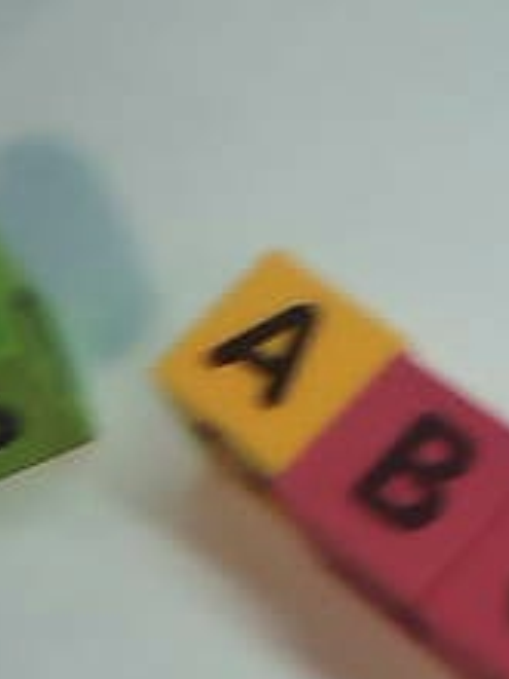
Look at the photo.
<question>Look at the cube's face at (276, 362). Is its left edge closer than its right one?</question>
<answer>no</answer>
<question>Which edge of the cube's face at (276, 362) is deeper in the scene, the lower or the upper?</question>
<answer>the upper edge</answer>
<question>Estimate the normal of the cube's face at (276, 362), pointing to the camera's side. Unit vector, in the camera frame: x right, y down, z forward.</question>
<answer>(-0.29, -0.52, -0.80)</answer>
